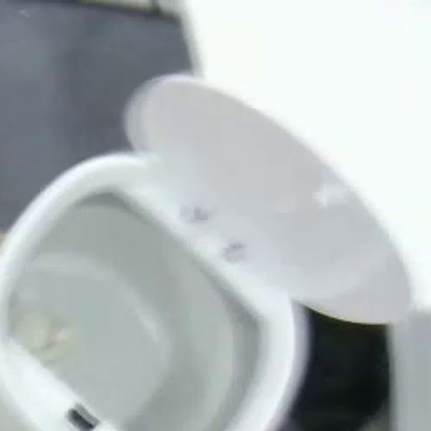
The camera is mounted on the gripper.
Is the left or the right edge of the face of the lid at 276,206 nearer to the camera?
The right edge
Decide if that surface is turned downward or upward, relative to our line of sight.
Downward
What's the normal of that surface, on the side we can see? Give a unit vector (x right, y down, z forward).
(-0.55, 0.76, -0.36)
